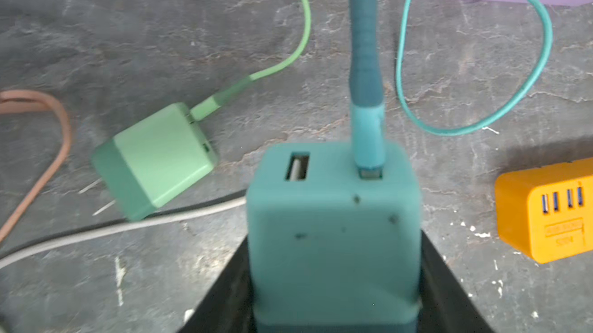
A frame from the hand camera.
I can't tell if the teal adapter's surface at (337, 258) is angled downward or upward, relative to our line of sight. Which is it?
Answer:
Down.
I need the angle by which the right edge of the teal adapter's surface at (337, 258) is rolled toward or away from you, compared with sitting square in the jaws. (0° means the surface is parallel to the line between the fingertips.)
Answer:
0 degrees.
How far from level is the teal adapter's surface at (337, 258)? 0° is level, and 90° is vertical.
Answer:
17 degrees.
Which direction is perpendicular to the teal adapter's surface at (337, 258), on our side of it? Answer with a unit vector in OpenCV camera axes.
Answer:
(-0.11, 0.43, -0.89)
